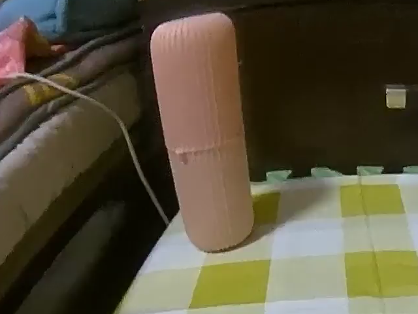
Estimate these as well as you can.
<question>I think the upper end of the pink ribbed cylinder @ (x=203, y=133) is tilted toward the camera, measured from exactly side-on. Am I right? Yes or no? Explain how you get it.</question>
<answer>Ends: upper (x=189, y=16); lower (x=224, y=251)
Axis, lower to upper (right, down, forward): x=-0.18, y=-0.93, z=-0.33
Result: Yes.</answer>
